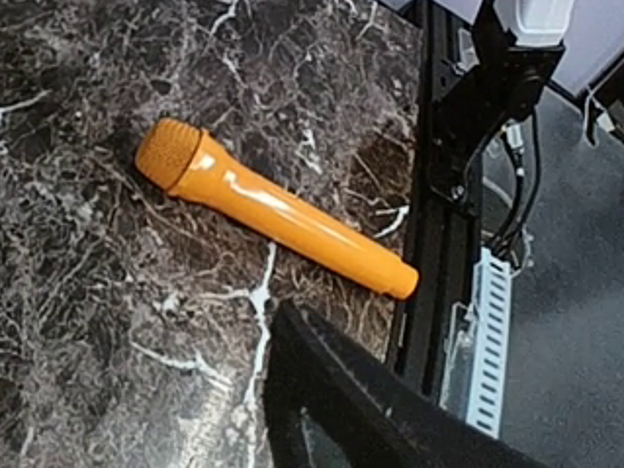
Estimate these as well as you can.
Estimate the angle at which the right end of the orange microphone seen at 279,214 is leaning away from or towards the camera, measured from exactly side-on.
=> 27 degrees away.
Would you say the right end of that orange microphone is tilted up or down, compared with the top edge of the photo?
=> Down.
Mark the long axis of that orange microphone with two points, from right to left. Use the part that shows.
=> 414,289 and 144,138
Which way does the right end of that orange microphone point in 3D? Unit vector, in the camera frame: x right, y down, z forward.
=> (0.77, 0.43, 0.47)
